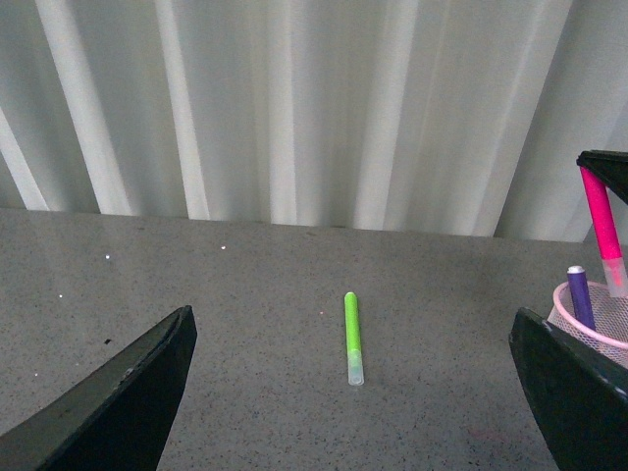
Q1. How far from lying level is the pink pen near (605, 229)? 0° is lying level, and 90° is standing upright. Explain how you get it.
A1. Ends: upper (588, 165); lower (622, 296)
Axis, lower to upper (right, down, forward): (-0.36, -0.92, -0.14)
Up: (0.04, -0.86, -0.52)
Result: 58°.

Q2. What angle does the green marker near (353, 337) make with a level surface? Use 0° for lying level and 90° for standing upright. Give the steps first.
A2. Ends: upper (350, 292); lower (356, 385)
Axis, lower to upper (right, down, forward): (0.03, -0.55, 0.83)
Up: (0.04, -0.86, -0.52)
Result: 3°.

